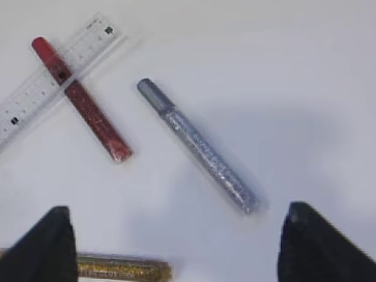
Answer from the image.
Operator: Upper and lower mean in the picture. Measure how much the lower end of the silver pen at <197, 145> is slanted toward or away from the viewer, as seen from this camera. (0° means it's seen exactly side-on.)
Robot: 20 degrees toward the viewer
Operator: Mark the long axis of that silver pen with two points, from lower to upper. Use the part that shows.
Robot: <255, 211> and <141, 80>
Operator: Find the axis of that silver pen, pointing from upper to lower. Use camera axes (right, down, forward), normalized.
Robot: (0.62, 0.71, -0.34)
